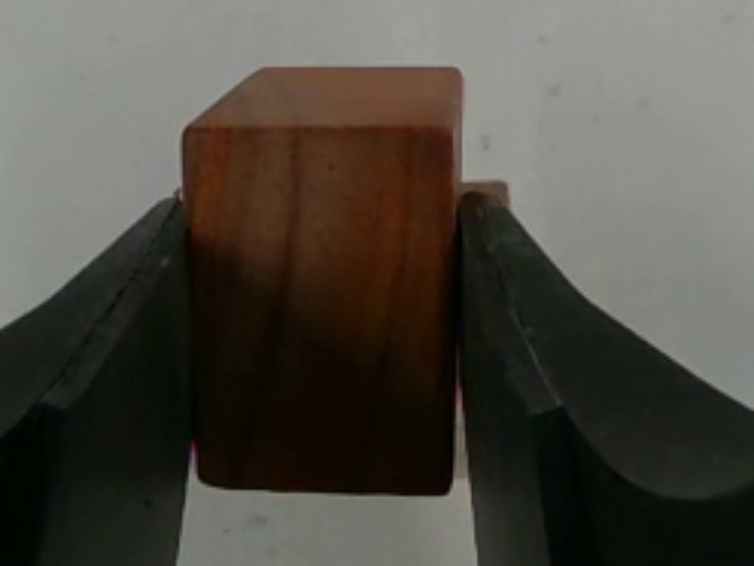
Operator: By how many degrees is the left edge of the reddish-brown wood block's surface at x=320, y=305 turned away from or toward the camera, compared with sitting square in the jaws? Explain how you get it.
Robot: Normal (right, down, forward): x=-0.07, y=0.32, z=-0.95
Line between the fingertips: x=1.00, y=-0.01, z=-0.01
Result: 4 degrees away
